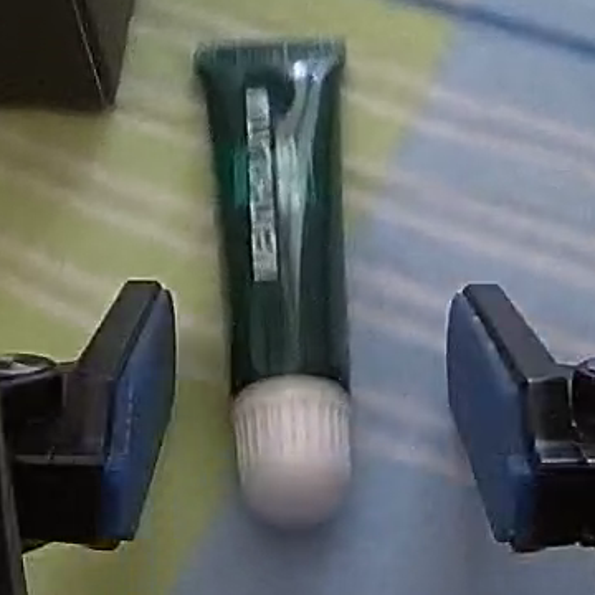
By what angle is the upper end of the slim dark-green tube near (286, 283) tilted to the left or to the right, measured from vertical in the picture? to the left by 1°
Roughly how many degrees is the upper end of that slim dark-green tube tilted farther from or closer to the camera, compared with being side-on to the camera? farther from the camera by 29°
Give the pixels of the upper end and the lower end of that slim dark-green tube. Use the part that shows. (280, 38) and (292, 527)
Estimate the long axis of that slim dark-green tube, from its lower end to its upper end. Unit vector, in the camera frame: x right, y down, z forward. (-0.03, -0.89, 0.46)
